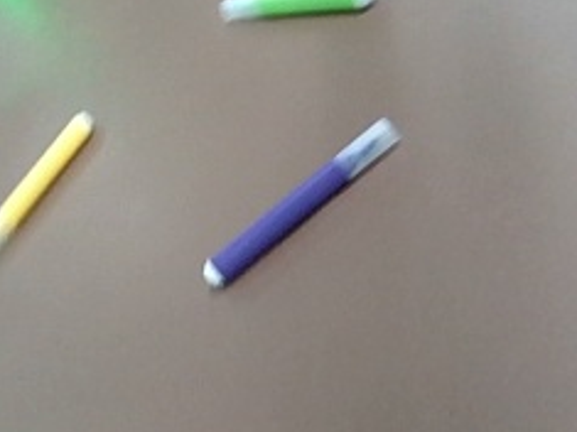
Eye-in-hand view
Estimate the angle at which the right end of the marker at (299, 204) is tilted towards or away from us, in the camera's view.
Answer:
4 deg away from us
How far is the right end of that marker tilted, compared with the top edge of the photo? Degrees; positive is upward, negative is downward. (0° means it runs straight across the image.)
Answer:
40
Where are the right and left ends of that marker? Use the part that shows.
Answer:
(393, 126) and (207, 282)
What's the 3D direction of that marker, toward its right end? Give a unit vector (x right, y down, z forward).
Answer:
(0.77, -0.64, 0.05)
